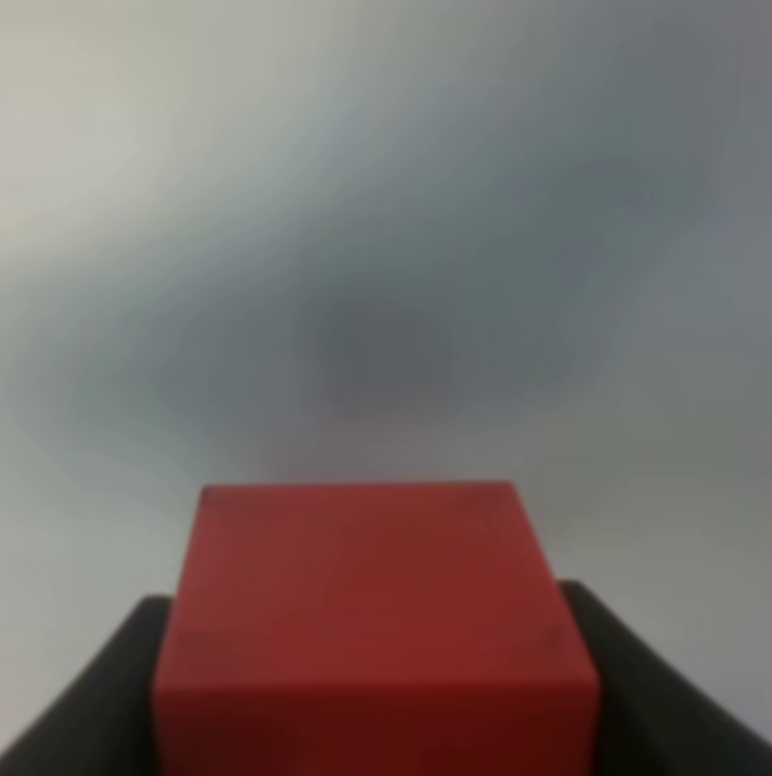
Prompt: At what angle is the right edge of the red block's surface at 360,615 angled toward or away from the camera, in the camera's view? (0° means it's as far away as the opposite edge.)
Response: Away by 2°.

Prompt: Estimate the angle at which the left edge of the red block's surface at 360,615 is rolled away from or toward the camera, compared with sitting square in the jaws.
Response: Away by 1°.

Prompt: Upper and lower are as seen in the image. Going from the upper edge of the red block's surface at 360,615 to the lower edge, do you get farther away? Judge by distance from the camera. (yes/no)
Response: No.

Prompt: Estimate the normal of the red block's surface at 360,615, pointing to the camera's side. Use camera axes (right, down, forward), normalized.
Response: (0.02, -0.91, -0.42)

